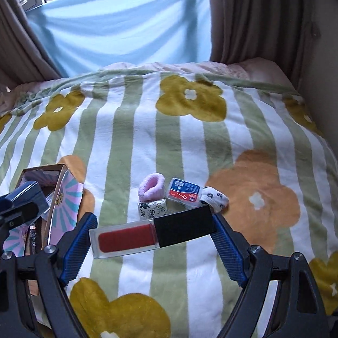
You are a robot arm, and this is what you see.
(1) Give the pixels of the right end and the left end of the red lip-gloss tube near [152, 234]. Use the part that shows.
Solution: [212, 217] and [91, 246]
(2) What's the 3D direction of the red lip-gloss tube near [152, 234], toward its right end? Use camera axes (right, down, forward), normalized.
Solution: (0.96, -0.21, 0.21)
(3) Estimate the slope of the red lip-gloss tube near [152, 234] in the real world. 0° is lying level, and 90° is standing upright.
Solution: 7°
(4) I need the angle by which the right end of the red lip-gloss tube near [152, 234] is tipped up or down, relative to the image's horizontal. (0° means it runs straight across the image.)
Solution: 13° up
